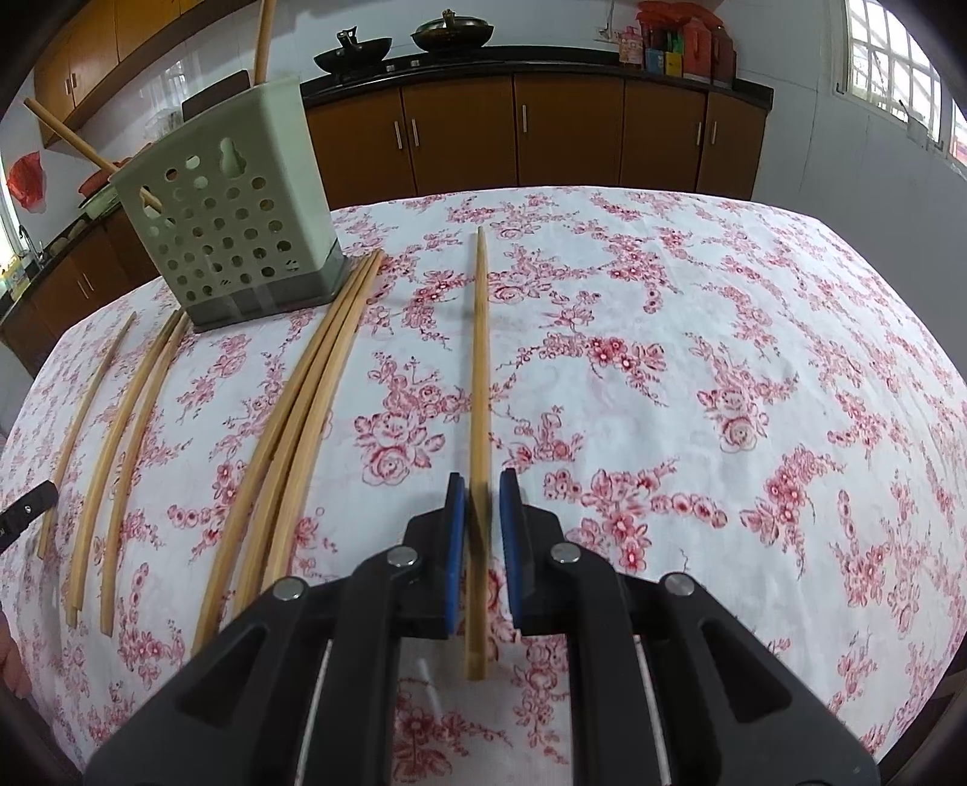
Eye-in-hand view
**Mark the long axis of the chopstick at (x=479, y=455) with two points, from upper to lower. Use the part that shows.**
(x=482, y=227) and (x=477, y=680)

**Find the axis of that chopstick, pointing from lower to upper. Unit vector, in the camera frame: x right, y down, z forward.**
[0.01, -0.77, 0.63]

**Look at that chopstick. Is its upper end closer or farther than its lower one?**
Farther

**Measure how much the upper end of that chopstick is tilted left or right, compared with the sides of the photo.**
1° right

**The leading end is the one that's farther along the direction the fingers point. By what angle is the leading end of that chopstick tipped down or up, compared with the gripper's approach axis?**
36° up

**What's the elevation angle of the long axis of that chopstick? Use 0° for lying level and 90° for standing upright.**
0°

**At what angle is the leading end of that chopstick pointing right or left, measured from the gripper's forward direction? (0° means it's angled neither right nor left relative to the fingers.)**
1° right

